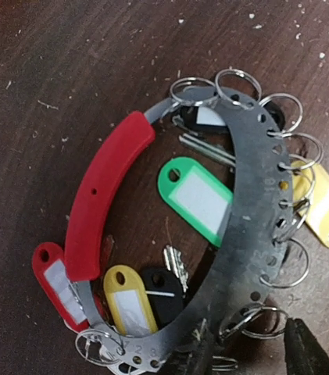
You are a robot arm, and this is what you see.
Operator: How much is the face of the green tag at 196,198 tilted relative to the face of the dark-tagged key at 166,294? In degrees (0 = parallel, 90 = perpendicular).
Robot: 4 deg
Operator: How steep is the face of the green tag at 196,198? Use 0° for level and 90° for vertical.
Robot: 4 deg
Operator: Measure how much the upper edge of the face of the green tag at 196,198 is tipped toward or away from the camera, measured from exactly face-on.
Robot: away from the camera by 5 deg
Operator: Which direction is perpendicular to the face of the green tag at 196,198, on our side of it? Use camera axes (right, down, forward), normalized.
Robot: (-0.25, -0.13, -0.96)
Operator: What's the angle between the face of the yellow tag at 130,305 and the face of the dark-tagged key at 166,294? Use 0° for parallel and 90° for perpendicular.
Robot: 5 deg
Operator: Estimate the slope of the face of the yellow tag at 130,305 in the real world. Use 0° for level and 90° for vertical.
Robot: 1 deg
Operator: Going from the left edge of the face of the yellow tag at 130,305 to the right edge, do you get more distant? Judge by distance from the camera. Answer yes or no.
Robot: no
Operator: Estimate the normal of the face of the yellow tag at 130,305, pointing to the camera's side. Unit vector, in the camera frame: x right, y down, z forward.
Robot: (-0.18, -0.15, -0.97)
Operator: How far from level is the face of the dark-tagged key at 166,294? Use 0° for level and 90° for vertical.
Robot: 5 deg
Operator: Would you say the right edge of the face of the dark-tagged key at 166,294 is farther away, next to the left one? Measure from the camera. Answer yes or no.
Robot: no
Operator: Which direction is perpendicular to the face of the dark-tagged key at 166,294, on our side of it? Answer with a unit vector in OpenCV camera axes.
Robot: (-0.26, -0.19, -0.95)
